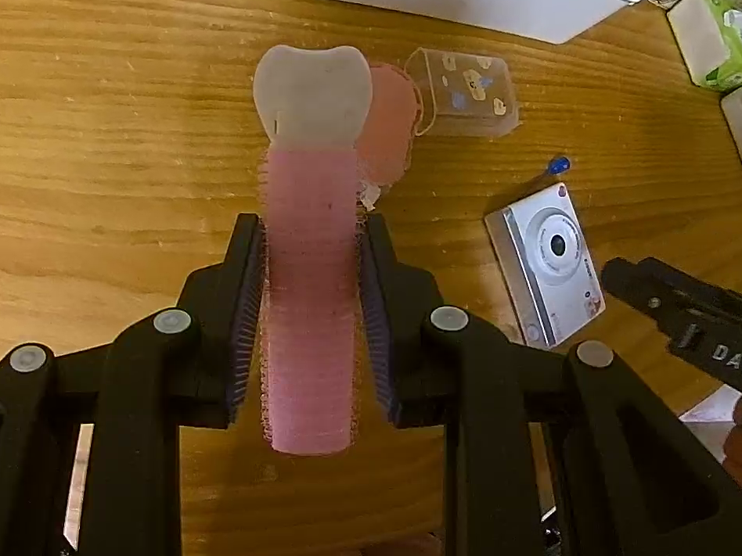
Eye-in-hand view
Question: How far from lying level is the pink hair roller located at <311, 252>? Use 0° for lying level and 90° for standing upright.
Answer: 23 deg

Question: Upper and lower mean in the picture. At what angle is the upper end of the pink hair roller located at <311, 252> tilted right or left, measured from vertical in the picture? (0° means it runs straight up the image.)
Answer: right by 1 deg

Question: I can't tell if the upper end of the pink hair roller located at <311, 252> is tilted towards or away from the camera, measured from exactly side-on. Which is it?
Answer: towards the camera

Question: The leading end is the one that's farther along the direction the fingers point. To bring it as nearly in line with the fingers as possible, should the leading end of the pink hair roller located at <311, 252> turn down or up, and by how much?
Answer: turn it down by 73 deg

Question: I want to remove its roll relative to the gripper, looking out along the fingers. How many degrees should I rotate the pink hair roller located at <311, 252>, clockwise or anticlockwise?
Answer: 0 deg

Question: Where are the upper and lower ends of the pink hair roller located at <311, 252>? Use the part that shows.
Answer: <313, 46> and <308, 456>

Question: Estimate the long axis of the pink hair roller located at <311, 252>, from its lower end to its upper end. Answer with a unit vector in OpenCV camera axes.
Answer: [0.03, -0.94, -0.33]

